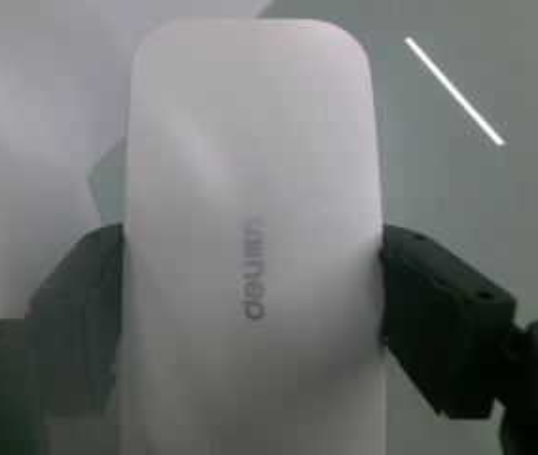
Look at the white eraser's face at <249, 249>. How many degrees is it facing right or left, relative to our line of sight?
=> 4 deg right
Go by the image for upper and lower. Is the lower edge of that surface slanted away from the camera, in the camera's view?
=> No
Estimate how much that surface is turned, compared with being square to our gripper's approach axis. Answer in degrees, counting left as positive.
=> 2
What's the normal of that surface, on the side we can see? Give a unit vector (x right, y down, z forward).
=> (0.10, -0.33, -0.94)
